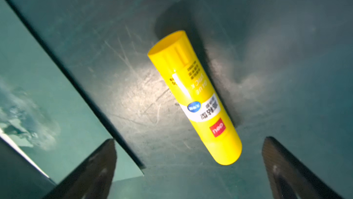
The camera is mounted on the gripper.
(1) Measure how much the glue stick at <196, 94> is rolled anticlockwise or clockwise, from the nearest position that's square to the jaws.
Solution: anticlockwise by 29°
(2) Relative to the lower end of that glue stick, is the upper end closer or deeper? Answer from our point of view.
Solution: closer
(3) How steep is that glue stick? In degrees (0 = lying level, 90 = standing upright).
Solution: 3°
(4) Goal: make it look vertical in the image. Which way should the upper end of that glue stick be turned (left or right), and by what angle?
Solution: turn it right by 29°
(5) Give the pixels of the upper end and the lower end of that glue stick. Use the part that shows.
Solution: <164, 37> and <234, 162>
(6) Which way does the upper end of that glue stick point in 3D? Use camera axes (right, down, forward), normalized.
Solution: x=-0.50, y=-0.74, z=-0.46
